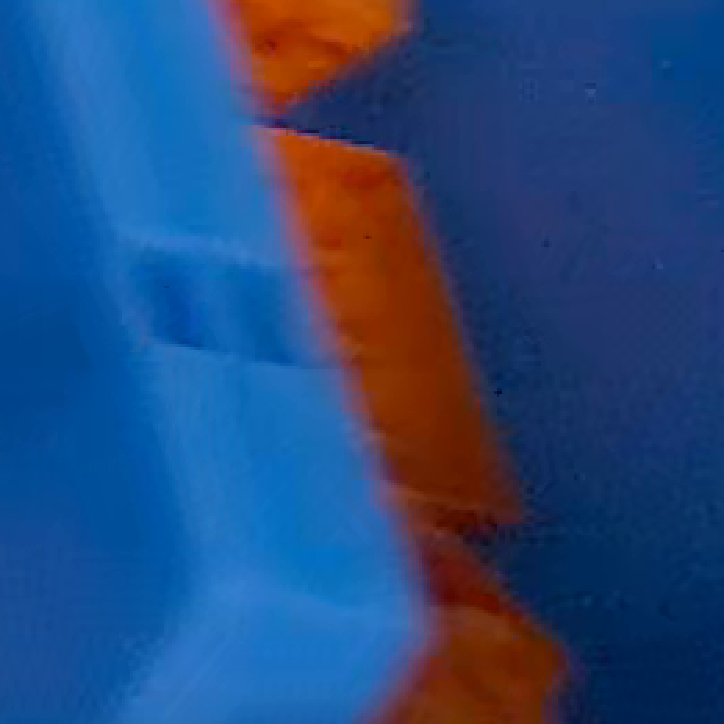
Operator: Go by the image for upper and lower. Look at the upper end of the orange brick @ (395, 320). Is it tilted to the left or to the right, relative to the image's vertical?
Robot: to the left
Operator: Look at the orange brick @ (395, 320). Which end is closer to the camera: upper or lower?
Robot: the lower end
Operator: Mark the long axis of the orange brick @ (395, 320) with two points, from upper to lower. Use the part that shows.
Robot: (321, 121) and (473, 532)
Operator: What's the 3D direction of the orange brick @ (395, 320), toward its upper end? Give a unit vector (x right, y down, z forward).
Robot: (-0.23, -0.94, 0.23)
